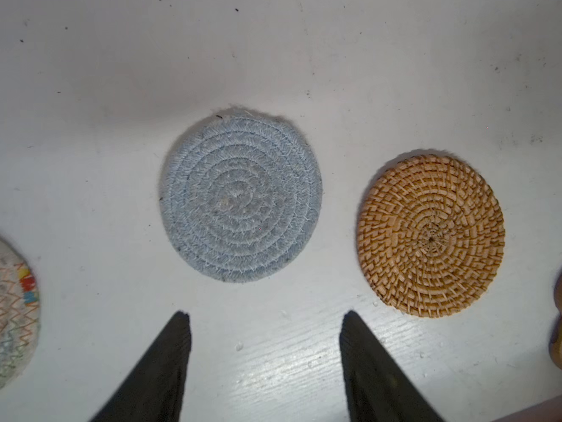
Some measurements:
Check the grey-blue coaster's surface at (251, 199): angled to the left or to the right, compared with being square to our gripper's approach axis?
to the right
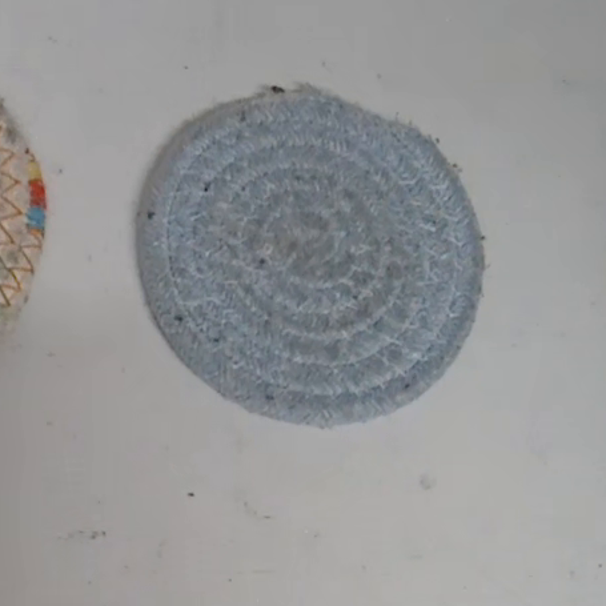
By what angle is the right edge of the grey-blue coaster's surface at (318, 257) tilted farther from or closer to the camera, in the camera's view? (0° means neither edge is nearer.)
24° farther from the camera
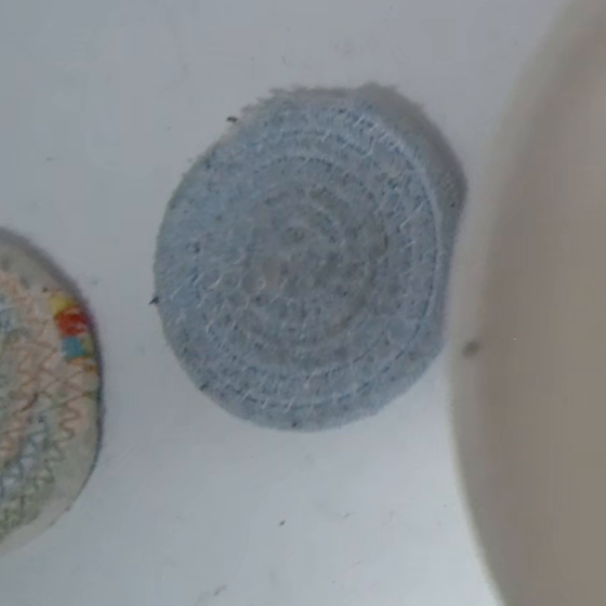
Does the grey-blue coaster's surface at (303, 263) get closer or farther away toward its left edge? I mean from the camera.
farther away
